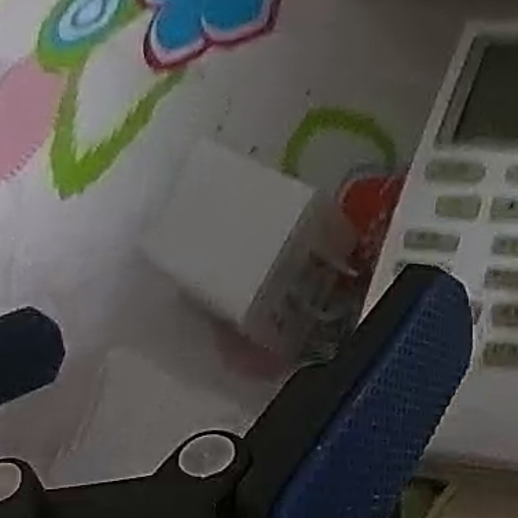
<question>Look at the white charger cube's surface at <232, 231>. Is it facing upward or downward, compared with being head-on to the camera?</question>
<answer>Up</answer>
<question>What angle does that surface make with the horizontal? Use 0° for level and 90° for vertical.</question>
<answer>1°</answer>
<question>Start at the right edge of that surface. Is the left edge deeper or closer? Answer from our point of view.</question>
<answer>Deeper</answer>
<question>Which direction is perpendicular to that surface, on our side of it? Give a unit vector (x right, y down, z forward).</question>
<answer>(-0.49, -0.44, -0.75)</answer>
